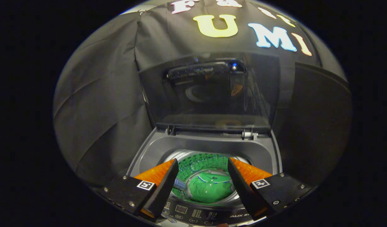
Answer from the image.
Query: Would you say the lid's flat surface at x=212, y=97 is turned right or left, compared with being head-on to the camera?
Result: left
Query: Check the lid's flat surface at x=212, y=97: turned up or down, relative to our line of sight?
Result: down
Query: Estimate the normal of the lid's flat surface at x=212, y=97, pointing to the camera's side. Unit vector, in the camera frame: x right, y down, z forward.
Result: (-0.30, 0.50, -0.81)
